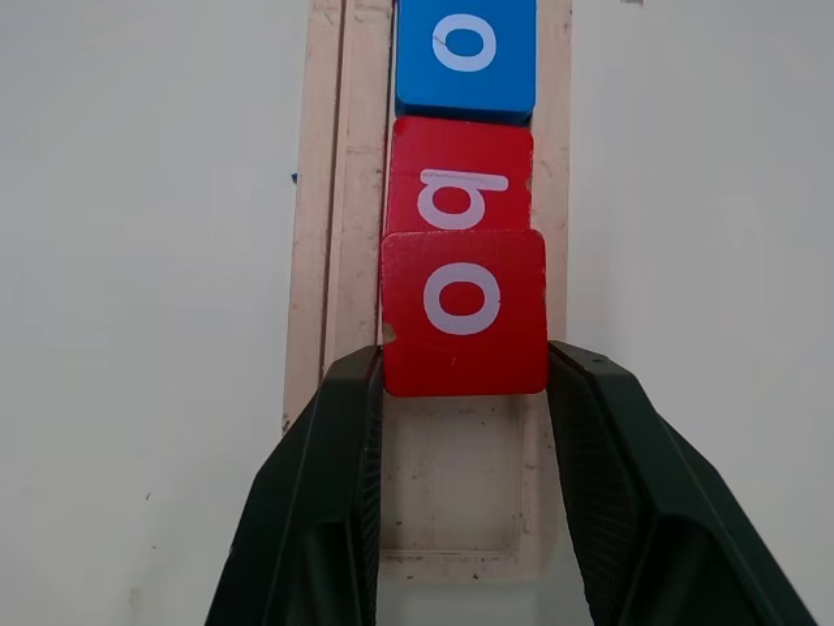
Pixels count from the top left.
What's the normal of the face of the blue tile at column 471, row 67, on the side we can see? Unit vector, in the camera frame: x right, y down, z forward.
[0.04, -0.06, -1.00]

